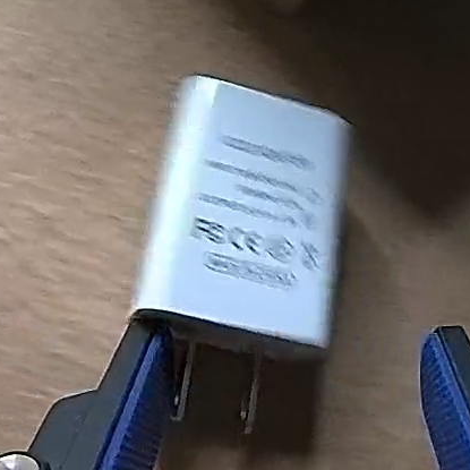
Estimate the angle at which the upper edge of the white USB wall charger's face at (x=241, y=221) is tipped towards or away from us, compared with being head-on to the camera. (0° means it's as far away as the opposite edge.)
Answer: 23 degrees away.
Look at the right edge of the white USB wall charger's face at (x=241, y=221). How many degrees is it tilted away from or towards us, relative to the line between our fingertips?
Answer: 18 degrees away.
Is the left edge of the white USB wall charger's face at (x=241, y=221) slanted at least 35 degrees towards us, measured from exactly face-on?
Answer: No.
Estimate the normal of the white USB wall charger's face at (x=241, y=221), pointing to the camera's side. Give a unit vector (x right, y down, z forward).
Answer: x=0.25, y=-0.35, z=-0.90
